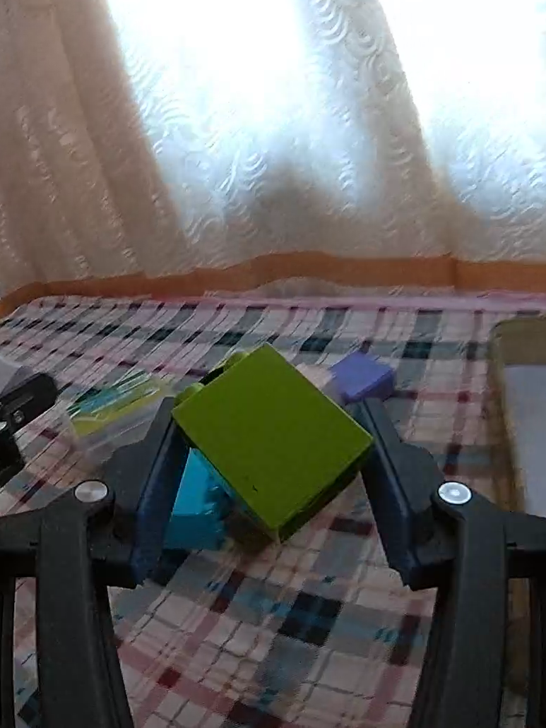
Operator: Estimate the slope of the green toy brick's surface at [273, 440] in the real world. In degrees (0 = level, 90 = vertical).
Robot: 28 degrees
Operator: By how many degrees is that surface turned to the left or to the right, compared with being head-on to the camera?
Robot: left by 4 degrees
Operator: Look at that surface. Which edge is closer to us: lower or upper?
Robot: lower
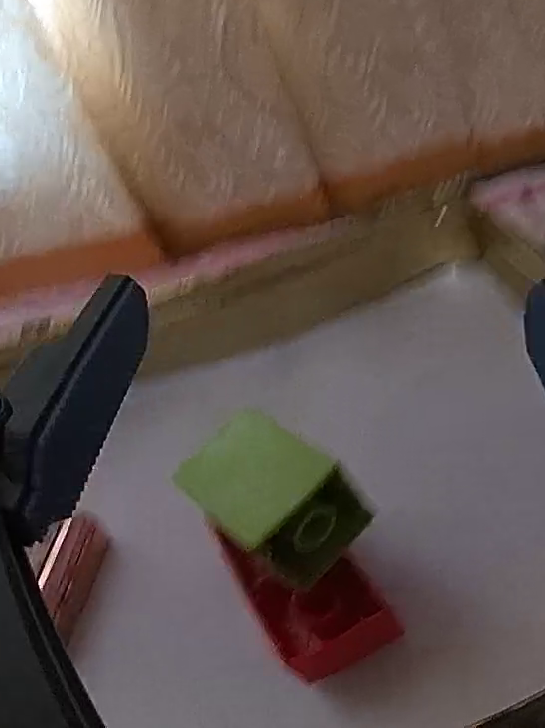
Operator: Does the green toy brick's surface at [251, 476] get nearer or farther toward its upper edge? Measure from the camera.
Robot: farther
